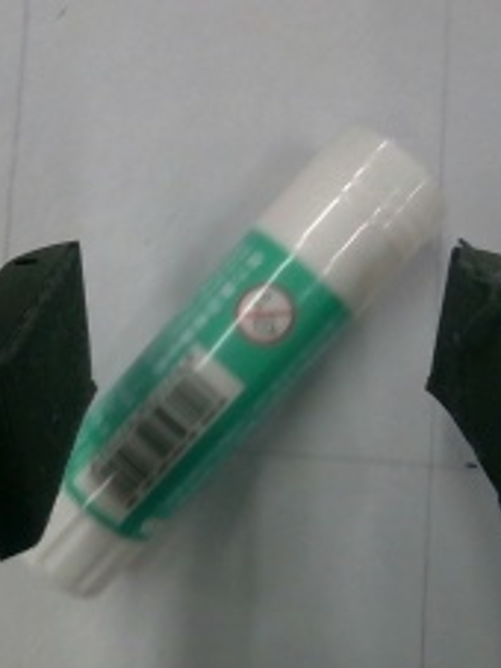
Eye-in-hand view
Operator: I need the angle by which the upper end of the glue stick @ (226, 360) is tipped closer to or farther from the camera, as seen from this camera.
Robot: 4 degrees closer
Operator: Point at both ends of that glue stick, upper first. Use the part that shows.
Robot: (407, 149) and (45, 572)
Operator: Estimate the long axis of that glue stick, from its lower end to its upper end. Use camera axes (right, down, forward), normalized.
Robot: x=0.65, y=-0.76, z=0.00
